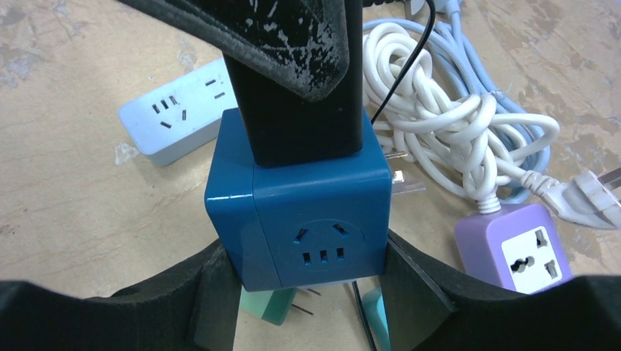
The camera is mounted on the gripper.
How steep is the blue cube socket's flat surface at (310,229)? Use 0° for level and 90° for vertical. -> 57 degrees.
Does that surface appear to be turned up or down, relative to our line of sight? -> Down.
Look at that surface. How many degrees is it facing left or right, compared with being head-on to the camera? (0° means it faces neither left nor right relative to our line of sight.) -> Right by 8 degrees.
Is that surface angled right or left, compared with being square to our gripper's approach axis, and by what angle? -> Right by 6 degrees.
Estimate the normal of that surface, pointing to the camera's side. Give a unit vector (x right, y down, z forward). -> (0.09, 0.62, -0.78)
